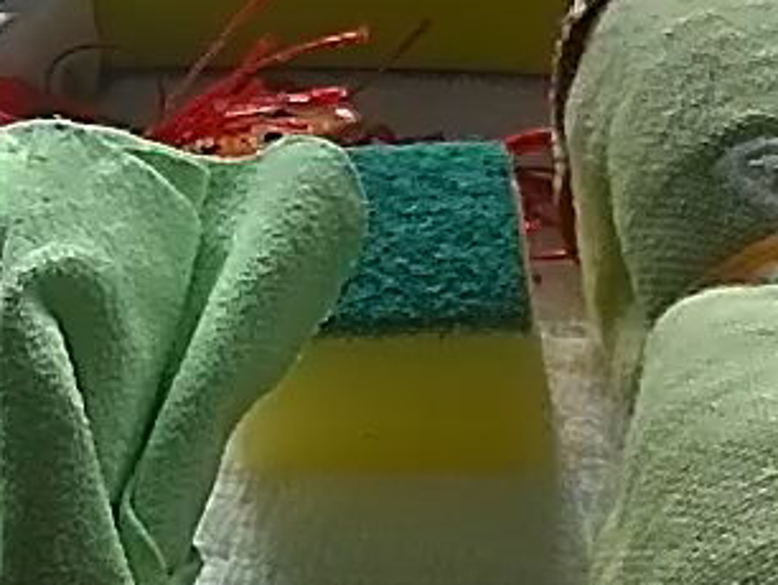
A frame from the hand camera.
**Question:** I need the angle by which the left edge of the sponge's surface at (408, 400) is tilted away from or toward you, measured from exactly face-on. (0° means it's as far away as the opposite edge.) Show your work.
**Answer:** Normal (right, down, forward): x=-0.04, y=0.74, z=-0.67
Result: away by 3 degrees

